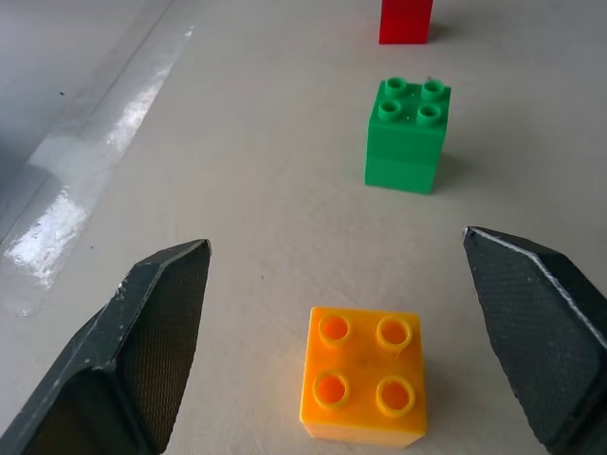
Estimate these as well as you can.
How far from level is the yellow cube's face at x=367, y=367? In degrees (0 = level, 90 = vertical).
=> 5 deg
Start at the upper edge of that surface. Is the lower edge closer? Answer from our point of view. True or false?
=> true
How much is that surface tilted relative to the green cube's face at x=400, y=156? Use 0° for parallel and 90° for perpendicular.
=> 79 deg
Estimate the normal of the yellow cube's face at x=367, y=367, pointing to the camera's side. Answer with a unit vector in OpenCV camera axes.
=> [-0.14, -0.51, -0.85]
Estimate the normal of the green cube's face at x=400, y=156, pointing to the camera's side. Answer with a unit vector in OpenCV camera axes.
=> [-0.26, 0.73, -0.63]
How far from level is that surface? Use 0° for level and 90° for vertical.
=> 84 deg
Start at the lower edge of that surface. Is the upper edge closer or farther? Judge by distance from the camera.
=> closer
